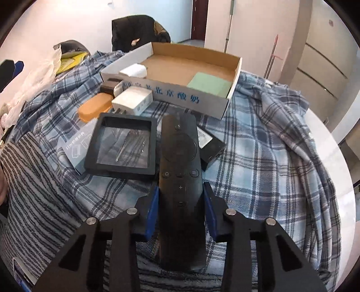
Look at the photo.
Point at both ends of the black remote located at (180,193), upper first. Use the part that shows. (178,114) and (182,271)
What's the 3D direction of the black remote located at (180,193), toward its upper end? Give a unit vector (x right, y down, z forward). [-0.03, -0.88, 0.48]
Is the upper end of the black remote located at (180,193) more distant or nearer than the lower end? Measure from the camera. More distant
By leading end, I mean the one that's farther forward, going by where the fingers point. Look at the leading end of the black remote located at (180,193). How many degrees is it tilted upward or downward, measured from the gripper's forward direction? 48 degrees upward
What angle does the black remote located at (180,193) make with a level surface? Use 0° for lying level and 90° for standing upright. 7 degrees
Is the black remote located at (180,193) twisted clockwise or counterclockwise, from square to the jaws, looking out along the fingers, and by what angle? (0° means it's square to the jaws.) 2 degrees counterclockwise
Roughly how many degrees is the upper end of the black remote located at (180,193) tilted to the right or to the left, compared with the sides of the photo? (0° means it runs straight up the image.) 2 degrees to the left
